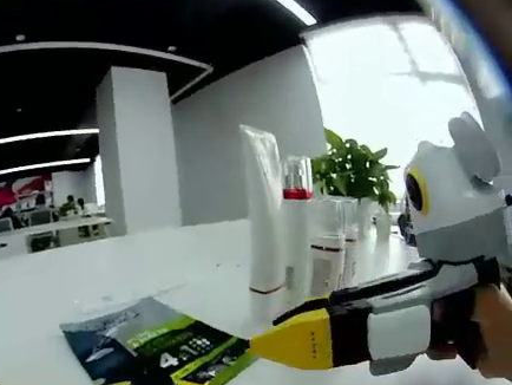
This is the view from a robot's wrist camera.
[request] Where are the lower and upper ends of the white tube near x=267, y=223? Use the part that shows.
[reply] x=264, y=323 and x=257, y=124
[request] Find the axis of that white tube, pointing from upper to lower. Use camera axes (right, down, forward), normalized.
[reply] [0.05, 1.00, -0.04]
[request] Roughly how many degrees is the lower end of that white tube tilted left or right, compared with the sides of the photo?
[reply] 2 deg right.
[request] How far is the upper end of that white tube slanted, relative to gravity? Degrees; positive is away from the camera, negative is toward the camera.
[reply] 2
